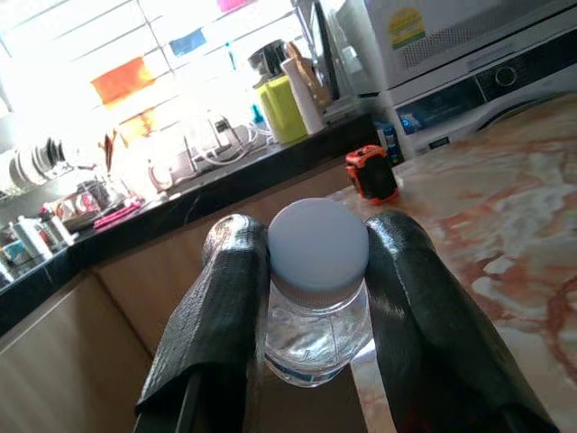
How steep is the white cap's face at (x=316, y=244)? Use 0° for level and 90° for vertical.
47°.

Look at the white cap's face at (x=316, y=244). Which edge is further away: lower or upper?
Upper.

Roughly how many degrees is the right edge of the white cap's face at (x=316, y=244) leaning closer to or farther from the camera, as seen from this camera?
Closer by 1°.

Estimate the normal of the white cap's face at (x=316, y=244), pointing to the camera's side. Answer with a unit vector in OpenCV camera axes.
x=-0.09, y=-0.46, z=-0.88

